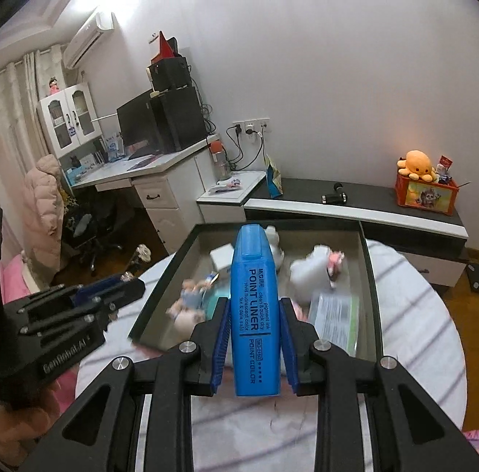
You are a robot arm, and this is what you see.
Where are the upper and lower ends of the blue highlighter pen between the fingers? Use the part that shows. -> <251, 224> and <256, 396>
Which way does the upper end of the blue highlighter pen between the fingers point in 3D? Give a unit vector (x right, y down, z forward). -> x=0.01, y=-0.80, z=0.61
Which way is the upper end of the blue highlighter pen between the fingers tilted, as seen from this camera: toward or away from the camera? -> away
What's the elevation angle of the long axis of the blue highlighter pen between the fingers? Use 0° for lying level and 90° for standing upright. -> 15 degrees
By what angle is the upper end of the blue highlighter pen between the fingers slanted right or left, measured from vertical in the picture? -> left by 2 degrees
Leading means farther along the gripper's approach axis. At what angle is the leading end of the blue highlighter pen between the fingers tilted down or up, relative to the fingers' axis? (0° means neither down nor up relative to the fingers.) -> up by 41 degrees
